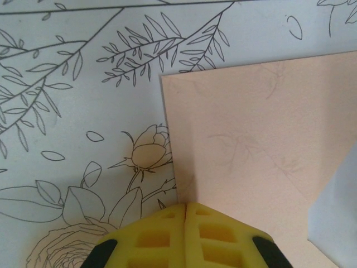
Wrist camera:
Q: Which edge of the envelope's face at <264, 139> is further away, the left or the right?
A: right
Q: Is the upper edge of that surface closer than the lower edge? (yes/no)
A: yes
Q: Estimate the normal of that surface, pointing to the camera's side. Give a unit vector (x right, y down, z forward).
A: x=0.23, y=0.22, z=-0.95
